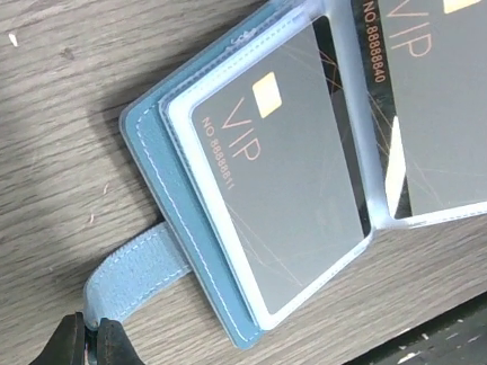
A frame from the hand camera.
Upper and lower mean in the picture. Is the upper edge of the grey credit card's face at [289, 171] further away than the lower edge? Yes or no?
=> no
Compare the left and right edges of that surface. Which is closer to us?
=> left
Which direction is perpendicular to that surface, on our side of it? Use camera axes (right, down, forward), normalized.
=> x=0.62, y=0.19, z=-0.76
